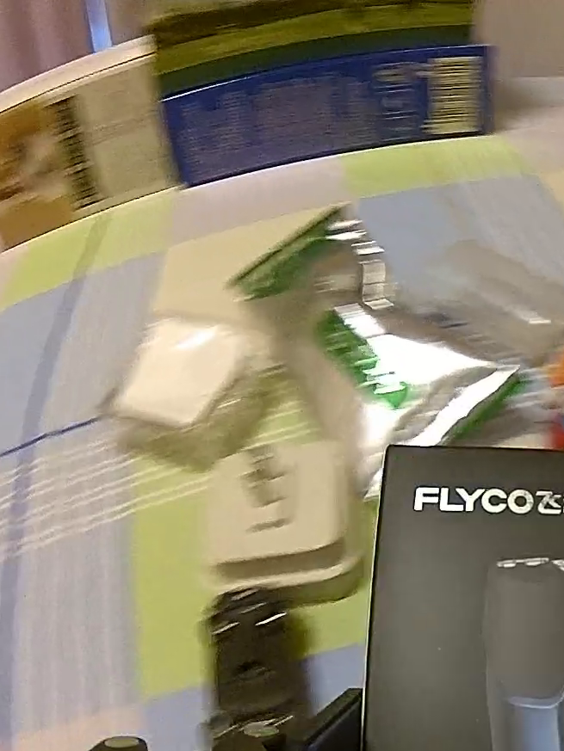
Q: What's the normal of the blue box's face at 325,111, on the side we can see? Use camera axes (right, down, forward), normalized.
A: [0.08, 0.61, -0.79]
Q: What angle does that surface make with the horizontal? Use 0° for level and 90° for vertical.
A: 88 degrees.
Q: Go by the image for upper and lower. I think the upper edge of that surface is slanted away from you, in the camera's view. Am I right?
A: Nope.
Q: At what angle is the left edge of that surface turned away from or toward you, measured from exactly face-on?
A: 5 degrees toward me.
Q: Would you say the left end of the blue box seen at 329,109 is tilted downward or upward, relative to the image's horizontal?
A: Downward.
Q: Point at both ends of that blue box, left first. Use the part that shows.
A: 170,150 and 493,87
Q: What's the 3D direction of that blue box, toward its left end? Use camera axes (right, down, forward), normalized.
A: [-0.97, 0.24, 0.09]
